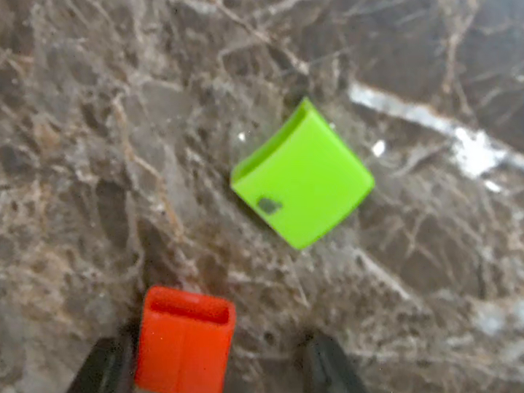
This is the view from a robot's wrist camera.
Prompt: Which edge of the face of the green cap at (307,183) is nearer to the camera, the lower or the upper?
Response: the upper edge

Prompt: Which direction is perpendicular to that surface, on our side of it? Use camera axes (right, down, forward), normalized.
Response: x=0.02, y=0.43, z=-0.90

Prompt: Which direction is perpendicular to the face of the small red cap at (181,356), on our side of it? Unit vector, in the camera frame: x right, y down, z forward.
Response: x=0.06, y=0.37, z=-0.93

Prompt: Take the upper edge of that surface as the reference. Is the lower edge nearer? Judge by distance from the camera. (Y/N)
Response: N

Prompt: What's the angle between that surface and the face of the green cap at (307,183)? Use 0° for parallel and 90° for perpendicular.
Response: 5 degrees

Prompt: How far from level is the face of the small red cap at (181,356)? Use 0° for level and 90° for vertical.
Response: 4 degrees

